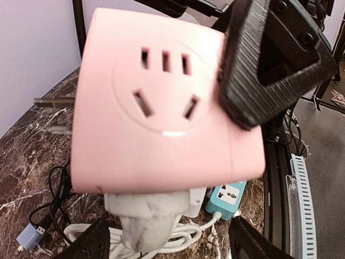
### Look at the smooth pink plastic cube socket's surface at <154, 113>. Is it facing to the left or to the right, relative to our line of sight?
to the right

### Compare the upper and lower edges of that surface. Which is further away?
the upper edge

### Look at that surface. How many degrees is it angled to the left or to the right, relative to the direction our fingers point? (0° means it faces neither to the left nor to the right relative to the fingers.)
to the right by 18 degrees

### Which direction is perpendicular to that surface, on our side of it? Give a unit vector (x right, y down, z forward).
x=0.27, y=-0.17, z=-0.95

